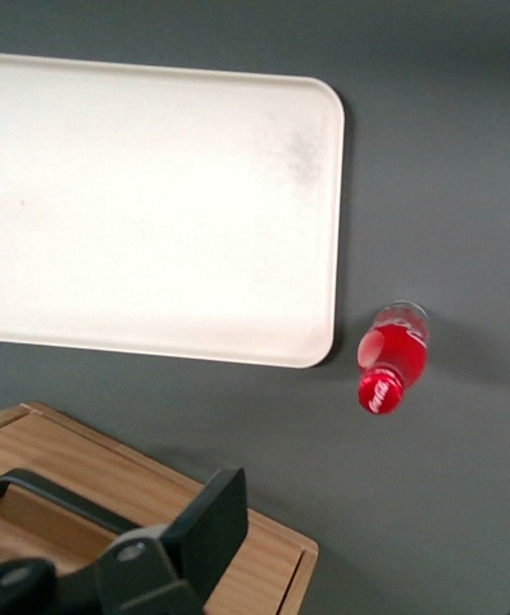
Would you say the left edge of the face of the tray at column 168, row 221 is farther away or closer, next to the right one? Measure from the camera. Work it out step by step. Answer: Normal (right, down, forward): (-0.32, 0.18, -0.93)
Result: farther away
